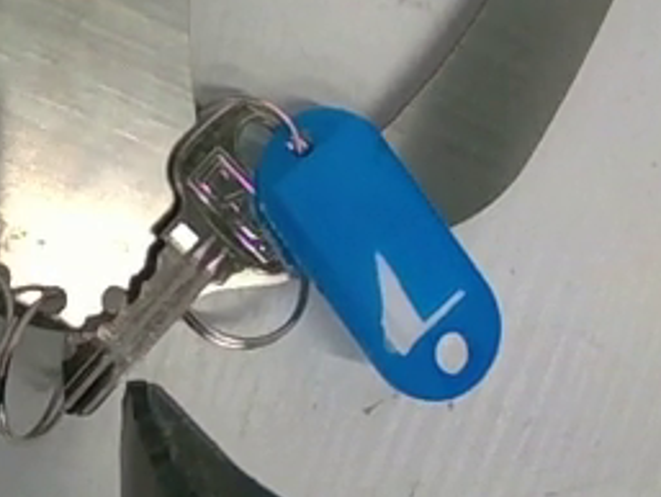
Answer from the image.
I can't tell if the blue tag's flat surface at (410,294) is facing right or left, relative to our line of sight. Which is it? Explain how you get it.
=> Normal (right, down, forward): (0.44, 0.07, -0.90)
Result: Right
